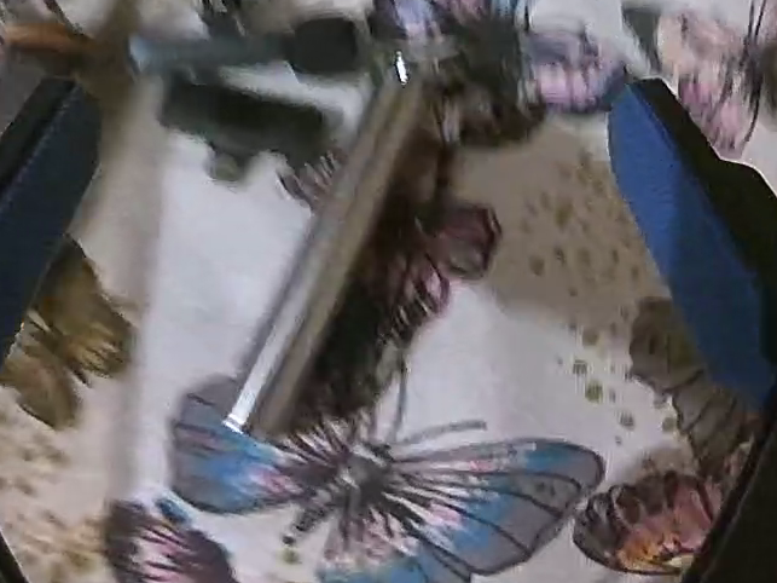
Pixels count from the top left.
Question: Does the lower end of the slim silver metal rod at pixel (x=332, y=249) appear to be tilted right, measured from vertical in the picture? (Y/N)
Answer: N

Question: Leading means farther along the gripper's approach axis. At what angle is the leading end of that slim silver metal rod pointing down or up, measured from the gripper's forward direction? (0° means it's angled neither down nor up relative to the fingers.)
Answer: 37 degrees up

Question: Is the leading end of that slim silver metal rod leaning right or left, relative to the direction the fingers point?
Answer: right

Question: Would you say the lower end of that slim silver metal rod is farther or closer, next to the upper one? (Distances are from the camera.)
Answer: closer

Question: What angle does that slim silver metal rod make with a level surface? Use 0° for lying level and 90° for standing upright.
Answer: 0 degrees

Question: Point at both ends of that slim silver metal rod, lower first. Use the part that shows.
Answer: (x=241, y=432) and (x=417, y=60)

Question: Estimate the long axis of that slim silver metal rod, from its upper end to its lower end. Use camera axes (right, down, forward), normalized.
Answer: (-0.38, 0.91, -0.16)

